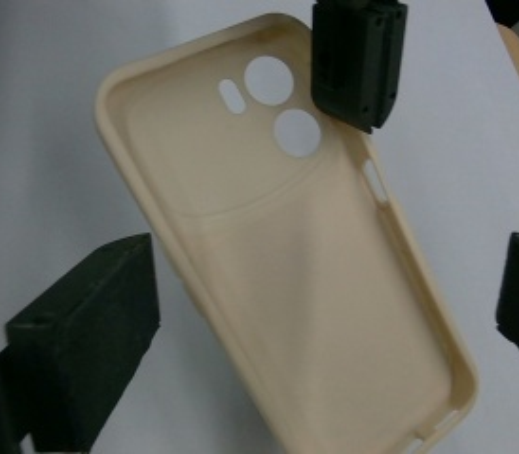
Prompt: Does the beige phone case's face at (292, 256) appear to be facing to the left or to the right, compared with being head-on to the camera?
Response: right

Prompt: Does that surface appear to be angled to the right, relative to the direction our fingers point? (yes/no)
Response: yes

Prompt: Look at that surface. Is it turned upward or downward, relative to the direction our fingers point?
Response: up

